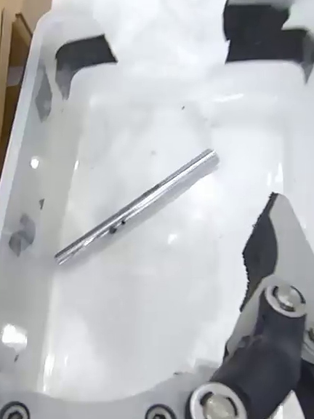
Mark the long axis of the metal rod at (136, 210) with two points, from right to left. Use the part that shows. (217, 155) and (57, 262)
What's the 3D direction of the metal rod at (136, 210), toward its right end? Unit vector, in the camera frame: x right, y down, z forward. [0.82, -0.56, 0.13]
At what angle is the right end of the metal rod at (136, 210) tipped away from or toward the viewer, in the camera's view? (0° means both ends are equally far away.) 5° away from the viewer.
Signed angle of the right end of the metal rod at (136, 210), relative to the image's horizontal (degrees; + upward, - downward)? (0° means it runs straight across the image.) 34
